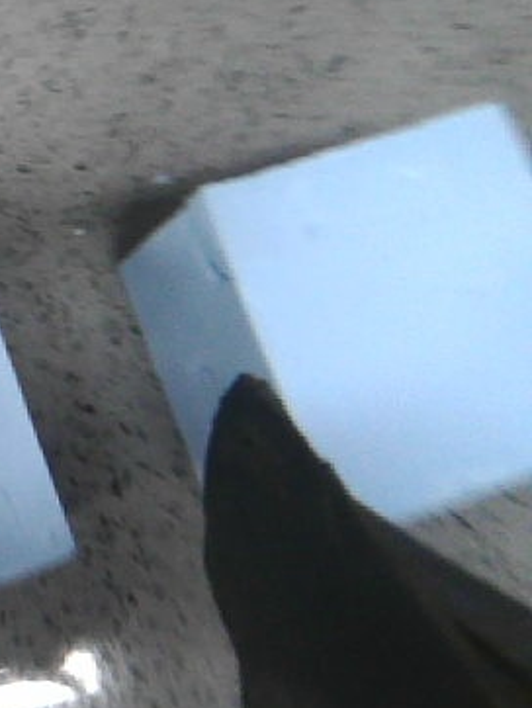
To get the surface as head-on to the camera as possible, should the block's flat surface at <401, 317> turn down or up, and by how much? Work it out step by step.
Normal (right, down, forward): (0.37, -0.18, -0.91)
Result: Turn it 14° down.
